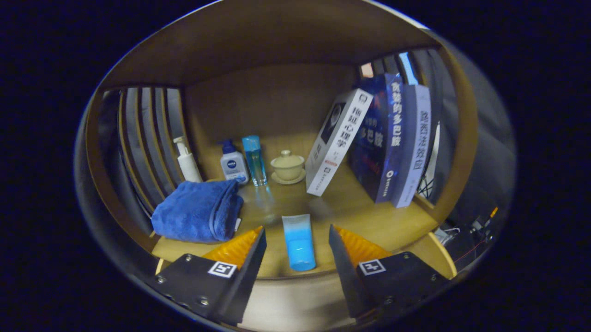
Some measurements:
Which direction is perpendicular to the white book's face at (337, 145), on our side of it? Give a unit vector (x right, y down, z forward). x=-0.08, y=0.35, z=-0.94
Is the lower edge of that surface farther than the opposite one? Yes.
